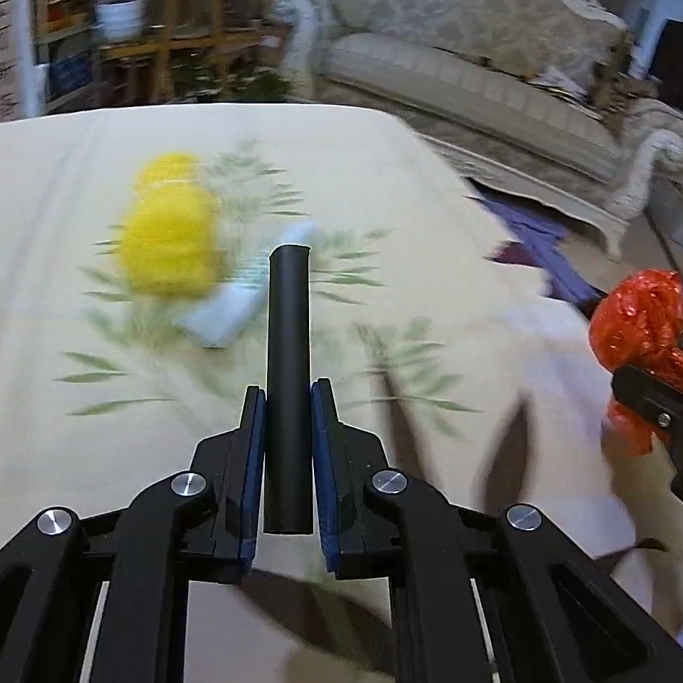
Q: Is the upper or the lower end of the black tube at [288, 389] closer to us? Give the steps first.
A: Ends: upper [287, 245]; lower [288, 533]
Axis, lower to upper (right, down, forward): (-0.06, -0.88, 0.47)
Result: lower
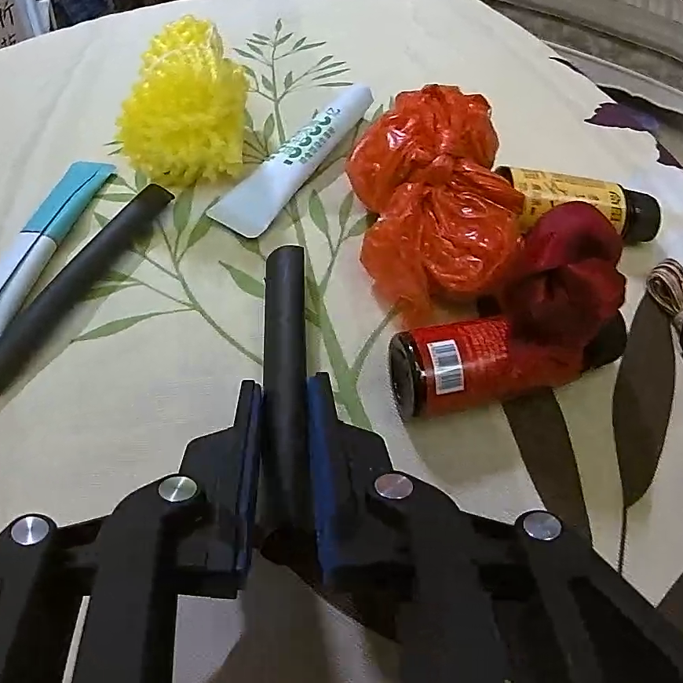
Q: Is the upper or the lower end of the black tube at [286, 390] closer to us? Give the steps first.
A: Ends: upper [283, 245]; lower [290, 534]
Axis, lower to upper (right, down, forward): (-0.09, -0.82, 0.56)
Result: lower
